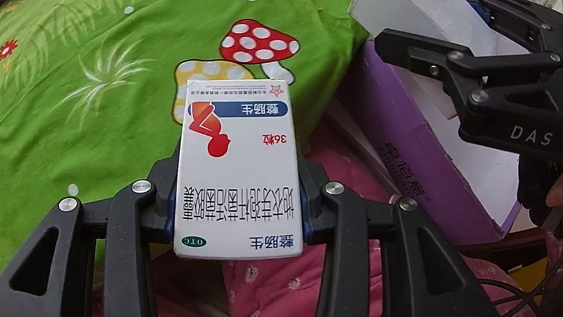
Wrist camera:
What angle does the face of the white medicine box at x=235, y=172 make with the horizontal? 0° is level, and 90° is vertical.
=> 4°.
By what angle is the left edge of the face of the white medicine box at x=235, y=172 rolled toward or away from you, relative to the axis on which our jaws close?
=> 2° away.
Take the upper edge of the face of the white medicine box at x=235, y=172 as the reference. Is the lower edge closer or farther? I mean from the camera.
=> Closer.
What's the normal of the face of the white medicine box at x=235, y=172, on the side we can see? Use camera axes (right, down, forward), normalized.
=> (0.14, -0.29, -0.95)
